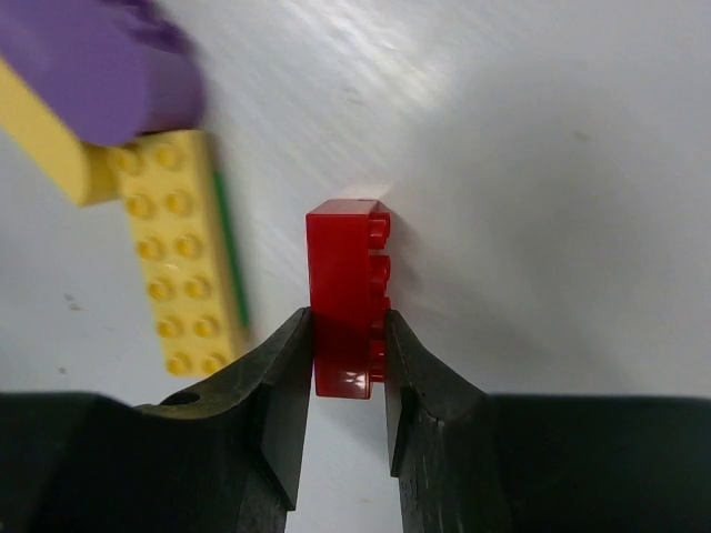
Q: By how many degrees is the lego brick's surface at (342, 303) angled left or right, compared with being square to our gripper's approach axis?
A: left by 8 degrees
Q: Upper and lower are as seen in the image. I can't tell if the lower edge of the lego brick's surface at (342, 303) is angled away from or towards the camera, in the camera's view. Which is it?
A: away
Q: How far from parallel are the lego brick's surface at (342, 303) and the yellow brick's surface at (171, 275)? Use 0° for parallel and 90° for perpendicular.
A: 1 degree
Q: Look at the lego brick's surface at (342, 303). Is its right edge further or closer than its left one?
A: closer
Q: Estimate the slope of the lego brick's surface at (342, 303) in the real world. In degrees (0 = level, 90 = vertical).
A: 4 degrees
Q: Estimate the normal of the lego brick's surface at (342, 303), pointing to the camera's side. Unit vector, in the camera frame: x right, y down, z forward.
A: x=-0.15, y=0.31, z=-0.94
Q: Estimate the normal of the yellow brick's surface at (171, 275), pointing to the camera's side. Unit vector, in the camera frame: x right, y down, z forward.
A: x=-0.16, y=0.30, z=-0.94
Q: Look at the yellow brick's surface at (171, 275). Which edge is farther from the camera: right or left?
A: left
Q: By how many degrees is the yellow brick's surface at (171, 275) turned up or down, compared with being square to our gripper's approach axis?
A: up by 32 degrees
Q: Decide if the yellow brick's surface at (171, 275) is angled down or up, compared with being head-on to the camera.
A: down
